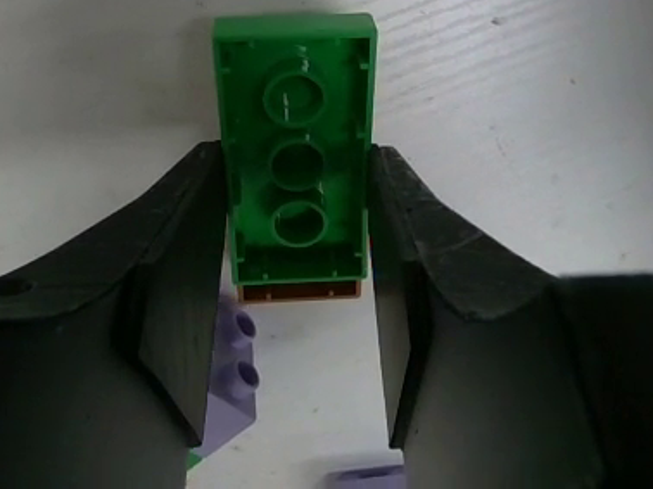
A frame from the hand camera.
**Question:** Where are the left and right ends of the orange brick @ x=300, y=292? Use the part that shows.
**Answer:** x=240, y=295 and x=360, y=289

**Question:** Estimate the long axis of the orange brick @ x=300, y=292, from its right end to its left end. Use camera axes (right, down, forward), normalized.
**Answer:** [-1.00, 0.04, -0.05]

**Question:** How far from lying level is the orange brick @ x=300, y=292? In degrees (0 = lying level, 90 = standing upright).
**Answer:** 4°

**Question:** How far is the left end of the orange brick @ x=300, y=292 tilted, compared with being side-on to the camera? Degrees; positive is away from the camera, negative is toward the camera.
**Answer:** -1

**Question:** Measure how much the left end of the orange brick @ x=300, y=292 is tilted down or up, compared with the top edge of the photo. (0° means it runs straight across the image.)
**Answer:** 3° down

